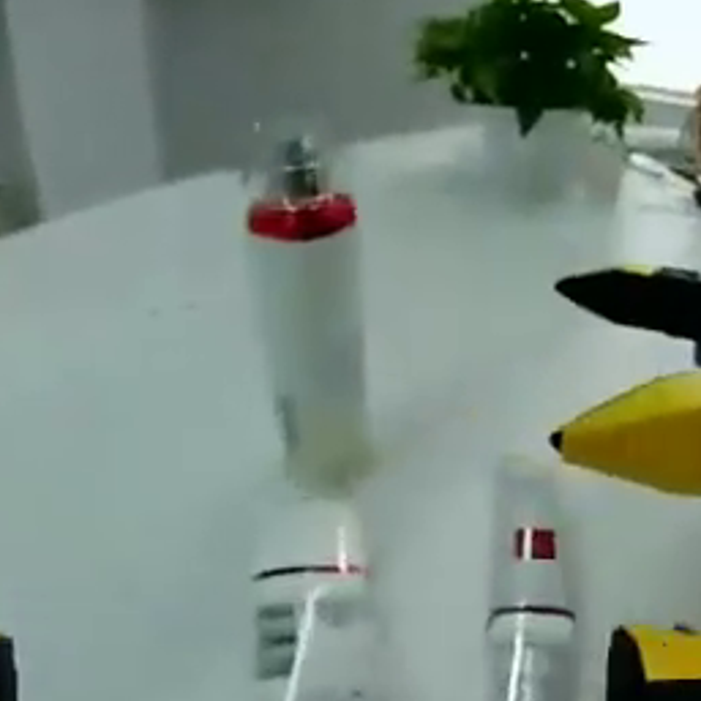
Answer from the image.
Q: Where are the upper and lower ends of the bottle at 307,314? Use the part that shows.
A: 288,138 and 325,491
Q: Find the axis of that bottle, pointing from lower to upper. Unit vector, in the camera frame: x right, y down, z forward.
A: (-0.06, -0.91, -0.42)
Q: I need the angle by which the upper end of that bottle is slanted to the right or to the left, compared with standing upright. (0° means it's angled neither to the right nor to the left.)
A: 1° left
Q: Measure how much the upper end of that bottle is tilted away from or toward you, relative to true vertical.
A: 3° away
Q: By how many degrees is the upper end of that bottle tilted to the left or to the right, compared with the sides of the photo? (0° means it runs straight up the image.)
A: 6° left
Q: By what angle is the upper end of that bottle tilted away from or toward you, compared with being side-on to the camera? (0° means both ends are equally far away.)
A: 23° toward
